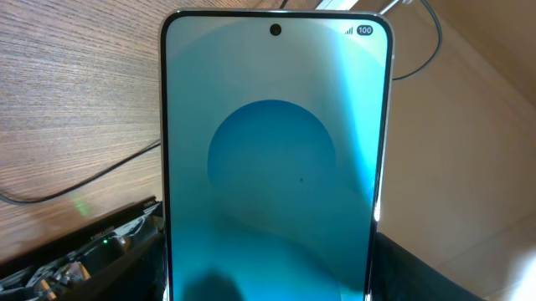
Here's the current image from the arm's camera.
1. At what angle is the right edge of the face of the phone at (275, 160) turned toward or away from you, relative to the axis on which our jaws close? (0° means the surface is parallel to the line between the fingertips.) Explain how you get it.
Normal (right, down, forward): [0.01, 0.14, -0.99]
Line between the fingertips: [1.00, 0.01, 0.00]
Result: 0°
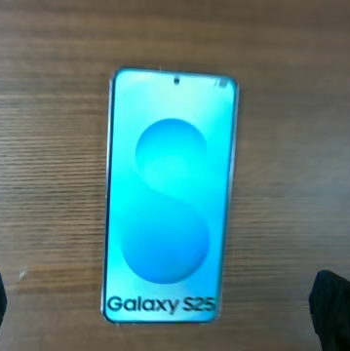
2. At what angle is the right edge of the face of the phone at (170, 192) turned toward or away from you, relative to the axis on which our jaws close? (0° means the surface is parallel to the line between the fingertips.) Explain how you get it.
Normal (right, down, forward): [0.17, 0.11, -0.98]
Line between the fingertips: [1.00, 0.01, 0.05]
Result: away by 7°
